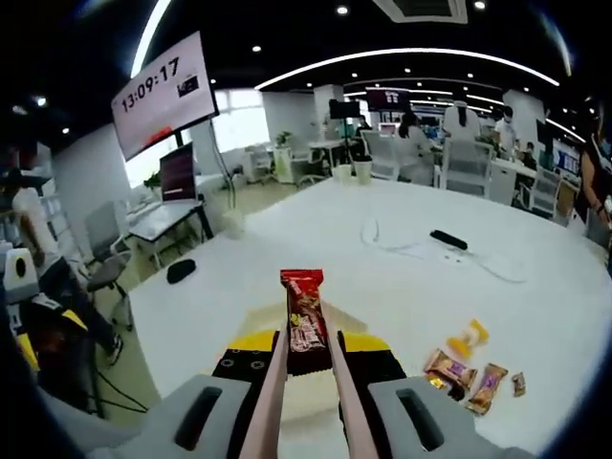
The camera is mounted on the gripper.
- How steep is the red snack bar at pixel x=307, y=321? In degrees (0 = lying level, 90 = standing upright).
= 6°
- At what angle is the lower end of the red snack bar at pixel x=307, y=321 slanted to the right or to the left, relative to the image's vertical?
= 8° right
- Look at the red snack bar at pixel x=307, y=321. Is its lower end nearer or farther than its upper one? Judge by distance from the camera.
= nearer
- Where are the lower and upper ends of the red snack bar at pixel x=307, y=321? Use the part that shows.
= x=314, y=373 and x=300, y=267
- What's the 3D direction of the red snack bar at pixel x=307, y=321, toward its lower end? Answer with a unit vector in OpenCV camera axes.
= (0.09, 0.36, -0.93)
